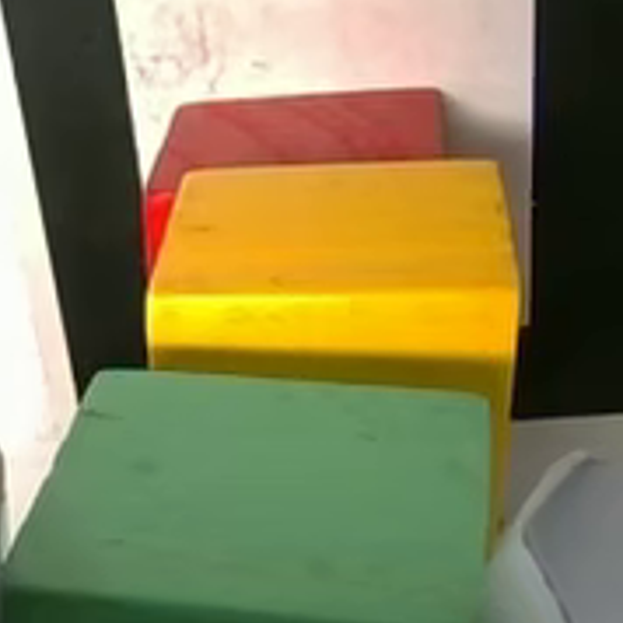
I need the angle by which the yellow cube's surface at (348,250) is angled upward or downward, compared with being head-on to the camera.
Upward by 66°
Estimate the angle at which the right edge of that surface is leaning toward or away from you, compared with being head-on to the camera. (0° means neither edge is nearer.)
Toward me by 2°
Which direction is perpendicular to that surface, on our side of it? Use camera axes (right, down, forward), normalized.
(-0.02, -0.90, -0.44)
